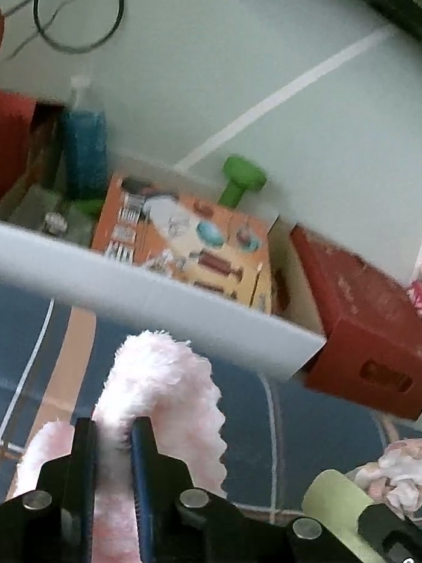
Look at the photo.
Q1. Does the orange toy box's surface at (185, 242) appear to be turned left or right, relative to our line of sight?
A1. right

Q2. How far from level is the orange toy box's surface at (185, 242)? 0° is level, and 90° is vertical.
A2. 19°

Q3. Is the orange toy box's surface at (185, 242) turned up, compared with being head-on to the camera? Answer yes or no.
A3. yes

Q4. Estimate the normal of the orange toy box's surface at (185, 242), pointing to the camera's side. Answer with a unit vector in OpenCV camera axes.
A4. x=0.41, y=-0.51, z=-0.76

